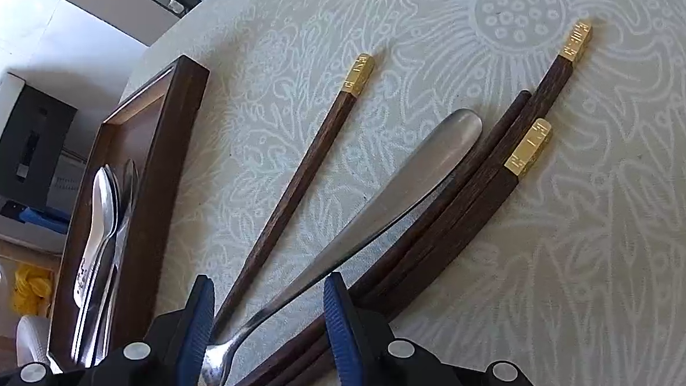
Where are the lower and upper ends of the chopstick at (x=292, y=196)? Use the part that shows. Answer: (x=212, y=336) and (x=369, y=55)
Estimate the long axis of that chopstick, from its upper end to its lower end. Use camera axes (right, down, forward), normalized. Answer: x=-0.49, y=0.87, z=0.00
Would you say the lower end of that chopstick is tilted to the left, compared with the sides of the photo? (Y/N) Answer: Y
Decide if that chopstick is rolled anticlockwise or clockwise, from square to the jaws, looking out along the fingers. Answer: clockwise
